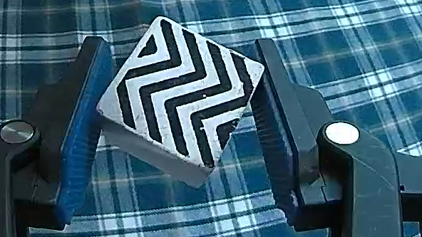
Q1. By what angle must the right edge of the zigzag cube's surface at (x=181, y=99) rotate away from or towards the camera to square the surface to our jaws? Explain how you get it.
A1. Normal (right, down, forward): x=0.14, y=-0.47, z=-0.87
Line between the fingertips: x=1.00, y=-0.02, z=0.09
Result: Turn it 4° towards the camera.

